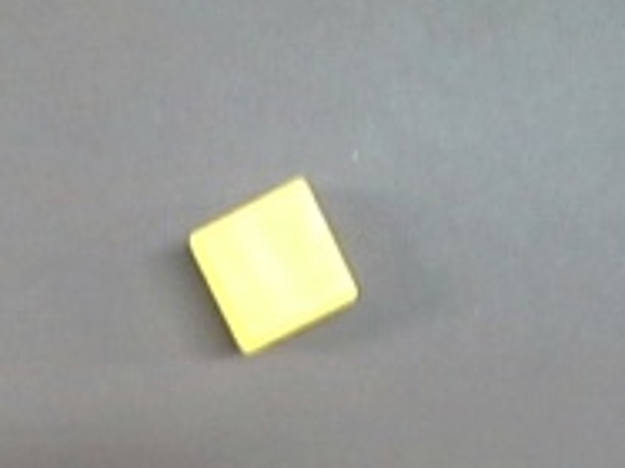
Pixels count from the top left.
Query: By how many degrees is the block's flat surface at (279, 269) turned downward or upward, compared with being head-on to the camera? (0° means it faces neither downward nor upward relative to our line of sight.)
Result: 4° down
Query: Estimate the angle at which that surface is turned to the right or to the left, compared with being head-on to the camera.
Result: 0°
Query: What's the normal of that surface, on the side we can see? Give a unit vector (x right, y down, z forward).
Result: (0.02, 0.04, -1.00)
